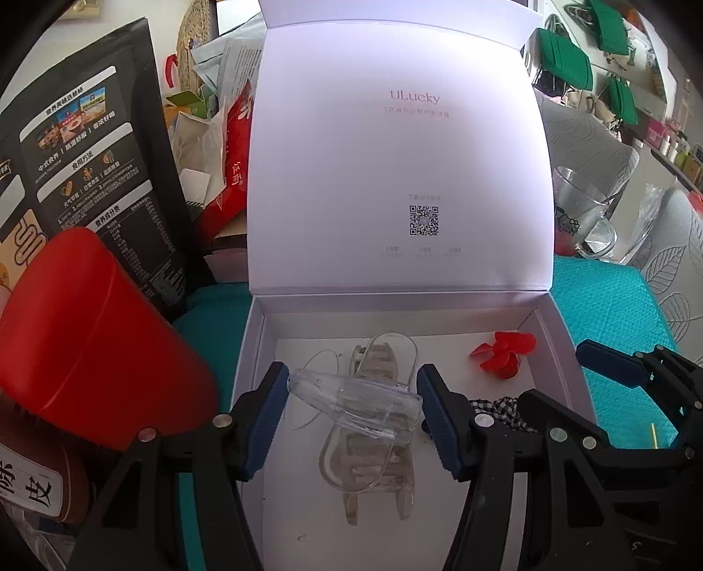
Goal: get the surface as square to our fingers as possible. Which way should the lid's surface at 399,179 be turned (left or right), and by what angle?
Turn it 1° right.
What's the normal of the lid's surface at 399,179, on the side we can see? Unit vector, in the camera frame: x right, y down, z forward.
(0.00, 0.15, -0.99)
